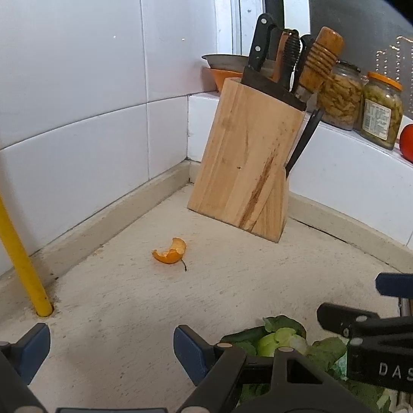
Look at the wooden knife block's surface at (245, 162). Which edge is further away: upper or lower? the lower edge
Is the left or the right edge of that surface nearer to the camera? the right edge
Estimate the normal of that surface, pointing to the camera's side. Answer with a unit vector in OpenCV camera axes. x=-0.39, y=0.40, z=-0.83
